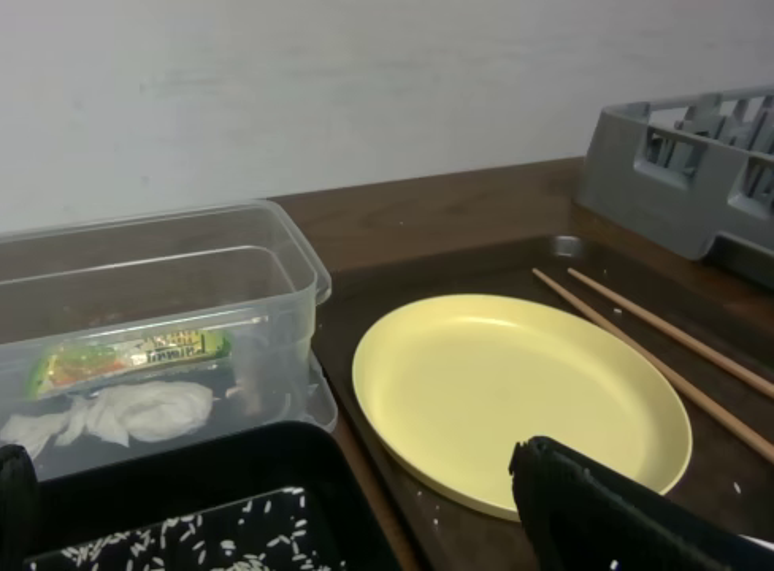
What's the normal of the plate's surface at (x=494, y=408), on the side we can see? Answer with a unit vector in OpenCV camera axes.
x=0.07, y=-0.83, z=-0.55

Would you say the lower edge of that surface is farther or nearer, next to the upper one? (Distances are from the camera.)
nearer

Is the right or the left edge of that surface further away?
right

